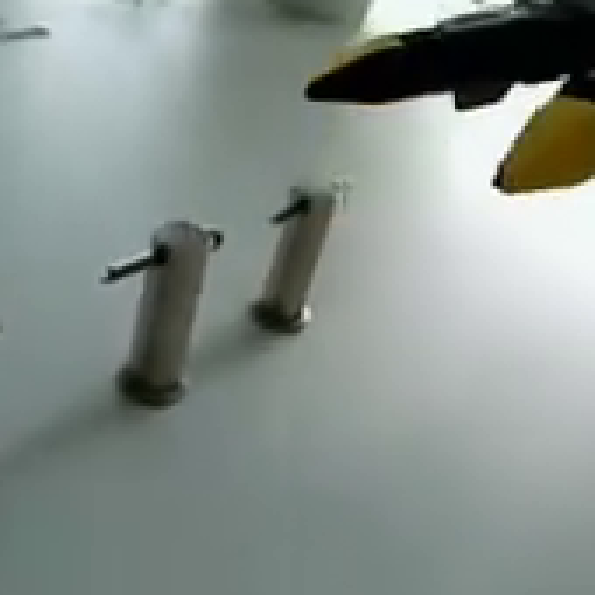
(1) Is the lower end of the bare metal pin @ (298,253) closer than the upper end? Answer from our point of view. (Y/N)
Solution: N
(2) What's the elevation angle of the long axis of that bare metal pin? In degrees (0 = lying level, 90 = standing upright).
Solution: 88 degrees
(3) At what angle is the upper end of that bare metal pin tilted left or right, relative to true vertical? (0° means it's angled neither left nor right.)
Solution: 1 degree left
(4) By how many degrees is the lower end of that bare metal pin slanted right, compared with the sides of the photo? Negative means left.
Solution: -16
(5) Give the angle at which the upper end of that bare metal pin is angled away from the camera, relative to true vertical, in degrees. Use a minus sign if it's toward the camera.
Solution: 1
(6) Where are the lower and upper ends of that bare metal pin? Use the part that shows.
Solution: (275,331) and (320,176)
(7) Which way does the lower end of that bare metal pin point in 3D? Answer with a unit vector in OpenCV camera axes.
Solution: (-0.25, 0.82, 0.52)
